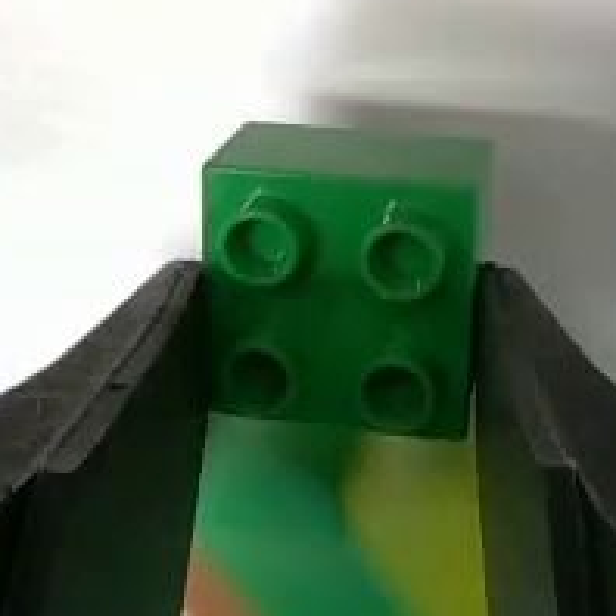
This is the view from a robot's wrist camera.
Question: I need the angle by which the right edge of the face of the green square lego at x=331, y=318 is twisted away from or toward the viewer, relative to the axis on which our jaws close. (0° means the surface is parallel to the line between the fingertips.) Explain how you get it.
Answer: Normal (right, down, forward): [-0.18, 0.37, -0.91]
Line between the fingertips: [1.00, 0.01, -0.07]
Result: 7° toward

